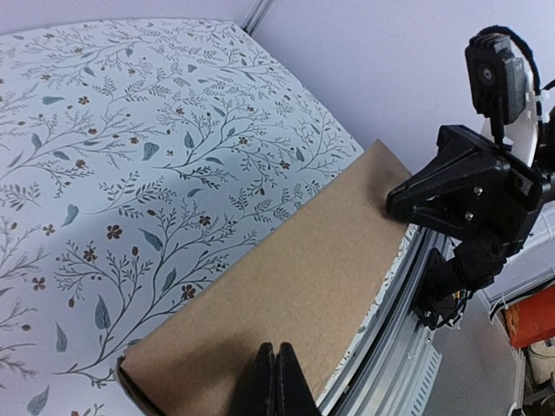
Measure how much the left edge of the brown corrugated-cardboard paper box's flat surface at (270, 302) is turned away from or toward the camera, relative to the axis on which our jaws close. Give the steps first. Normal (right, down, forward): (0.44, -0.57, -0.69)
Line between the fingertips: (1.00, 0.00, 0.01)
Result: 26 degrees toward
